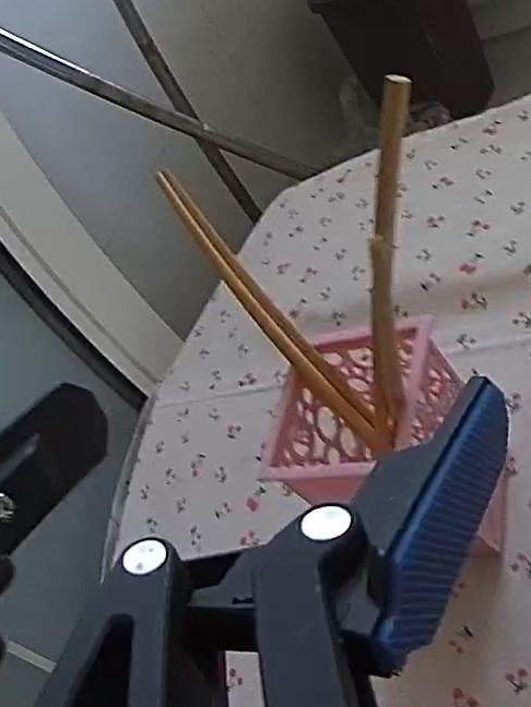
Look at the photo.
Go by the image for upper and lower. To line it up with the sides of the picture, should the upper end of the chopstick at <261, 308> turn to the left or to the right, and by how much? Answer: turn it 39 deg to the right
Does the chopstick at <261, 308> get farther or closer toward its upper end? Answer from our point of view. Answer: farther
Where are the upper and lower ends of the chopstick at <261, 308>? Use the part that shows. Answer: <160, 171> and <375, 435>
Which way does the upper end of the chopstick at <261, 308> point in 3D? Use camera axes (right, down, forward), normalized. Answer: (-0.67, -0.73, 0.10)
